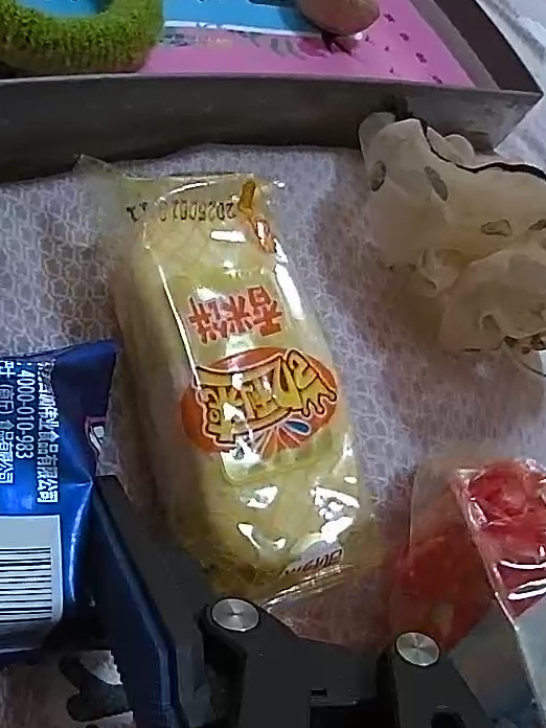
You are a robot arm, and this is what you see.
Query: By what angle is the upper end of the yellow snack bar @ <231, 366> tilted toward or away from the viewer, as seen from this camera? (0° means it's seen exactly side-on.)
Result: Away by 14°.
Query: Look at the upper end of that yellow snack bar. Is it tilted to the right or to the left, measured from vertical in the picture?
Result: Left.
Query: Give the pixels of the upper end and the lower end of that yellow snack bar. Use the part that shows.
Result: <146, 141> and <291, 597>
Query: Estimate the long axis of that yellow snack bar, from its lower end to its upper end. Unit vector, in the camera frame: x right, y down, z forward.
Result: [-0.33, -0.92, 0.20]
